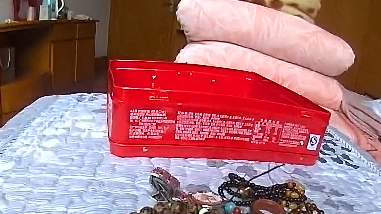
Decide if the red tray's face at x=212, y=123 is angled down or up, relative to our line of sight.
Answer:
Down
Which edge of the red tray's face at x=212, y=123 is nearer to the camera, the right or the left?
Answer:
Left
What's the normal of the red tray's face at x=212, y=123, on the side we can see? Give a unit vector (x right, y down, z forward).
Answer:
(0.25, 0.27, -0.93)
